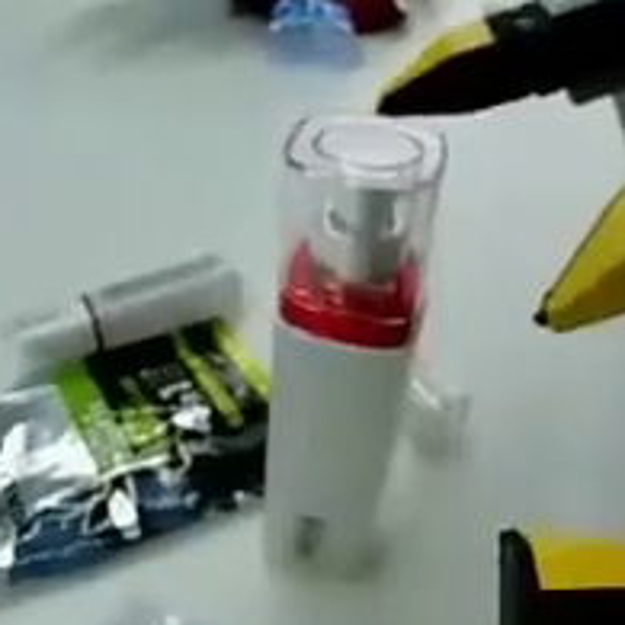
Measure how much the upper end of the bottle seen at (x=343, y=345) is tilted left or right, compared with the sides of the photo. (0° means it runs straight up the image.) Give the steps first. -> Ends: upper (x=366, y=118); lower (x=307, y=570)
Result: right by 7°
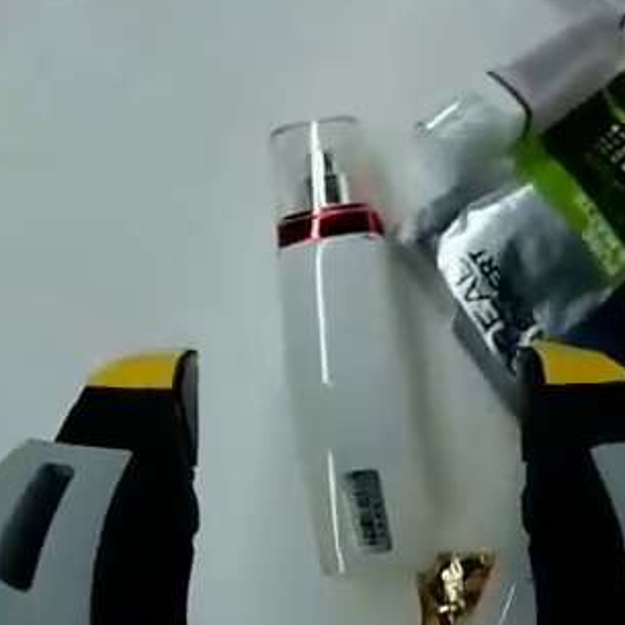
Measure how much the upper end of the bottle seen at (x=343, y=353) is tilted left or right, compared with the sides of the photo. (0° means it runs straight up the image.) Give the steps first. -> Ends: upper (x=310, y=121); lower (x=383, y=578)
Result: left by 9°
